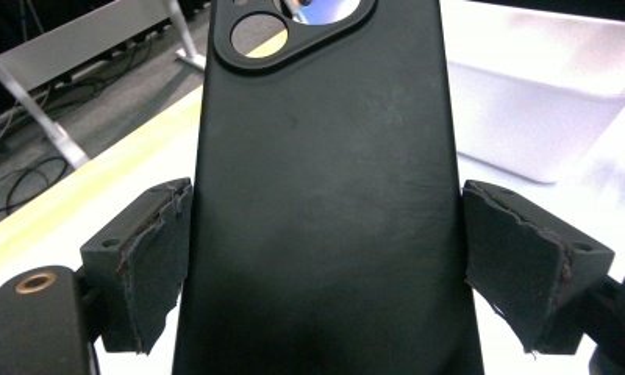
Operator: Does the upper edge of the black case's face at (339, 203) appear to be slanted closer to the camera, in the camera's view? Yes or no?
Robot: No.
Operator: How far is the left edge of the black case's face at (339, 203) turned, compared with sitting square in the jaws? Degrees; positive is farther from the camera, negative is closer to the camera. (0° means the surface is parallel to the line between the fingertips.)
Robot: 2
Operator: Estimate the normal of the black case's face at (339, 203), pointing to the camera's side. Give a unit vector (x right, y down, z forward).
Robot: [0.02, -0.20, -0.98]
